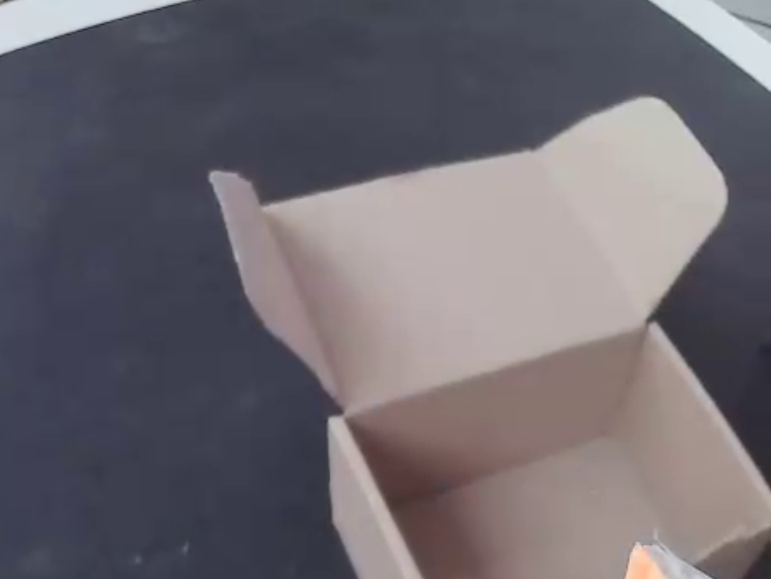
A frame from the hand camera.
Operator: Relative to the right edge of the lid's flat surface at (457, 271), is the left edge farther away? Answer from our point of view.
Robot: no
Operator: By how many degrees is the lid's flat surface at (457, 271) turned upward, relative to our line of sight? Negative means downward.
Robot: 39
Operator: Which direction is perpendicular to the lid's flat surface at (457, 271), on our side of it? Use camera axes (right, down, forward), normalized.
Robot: x=0.08, y=-0.61, z=-0.79
